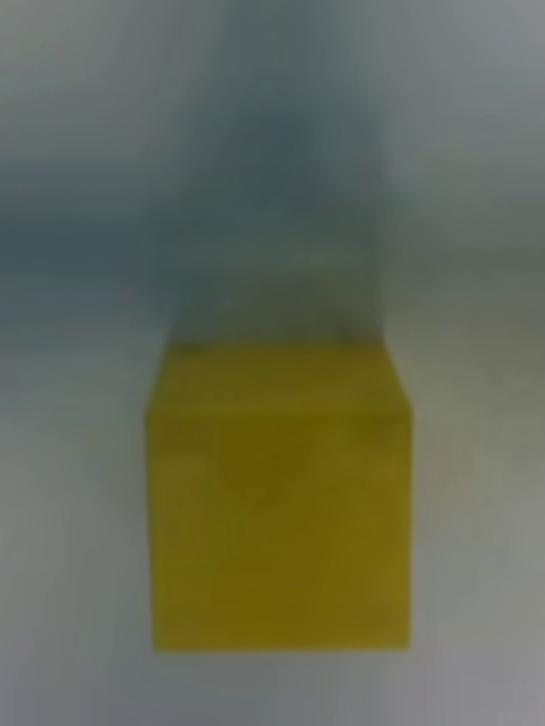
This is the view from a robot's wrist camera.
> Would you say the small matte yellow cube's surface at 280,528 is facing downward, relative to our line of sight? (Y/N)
Y
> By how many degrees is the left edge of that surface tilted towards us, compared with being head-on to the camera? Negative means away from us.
-2
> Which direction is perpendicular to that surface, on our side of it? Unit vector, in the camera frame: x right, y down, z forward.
(-0.03, 0.24, -0.97)
